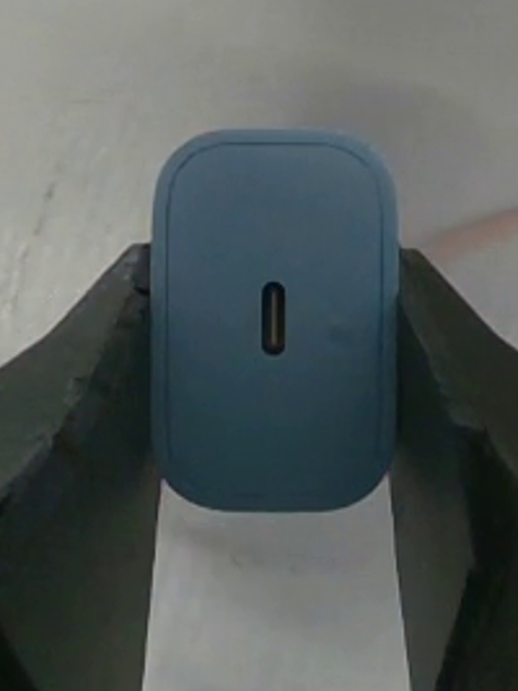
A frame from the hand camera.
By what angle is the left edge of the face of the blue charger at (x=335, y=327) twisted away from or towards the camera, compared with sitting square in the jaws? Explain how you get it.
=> Normal (right, down, forward): [-0.02, 0.20, -0.98]
Line between the fingertips: [1.00, 0.00, -0.03]
Result: 1 degree towards.
